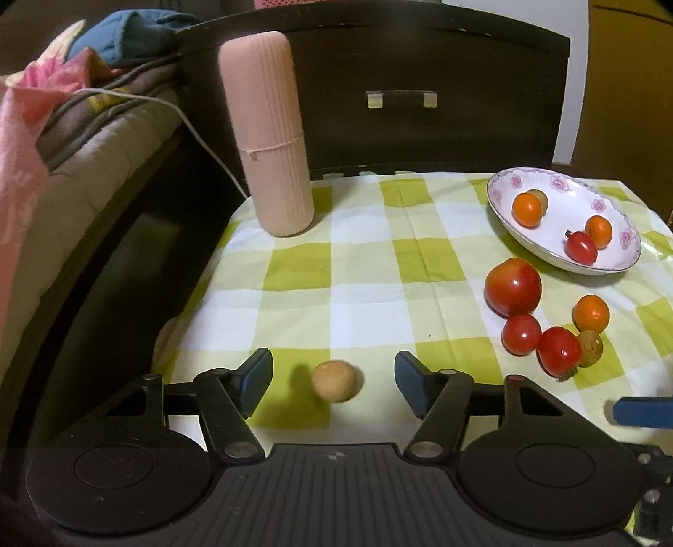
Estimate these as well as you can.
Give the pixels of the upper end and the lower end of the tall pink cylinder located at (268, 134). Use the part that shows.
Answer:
(250, 35) and (290, 235)
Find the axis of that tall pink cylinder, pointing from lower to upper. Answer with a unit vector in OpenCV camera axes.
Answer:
(-0.10, -0.74, -0.66)
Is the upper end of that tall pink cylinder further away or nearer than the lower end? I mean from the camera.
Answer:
nearer
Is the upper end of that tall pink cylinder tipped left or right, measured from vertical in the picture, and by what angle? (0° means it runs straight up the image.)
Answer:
11 degrees left
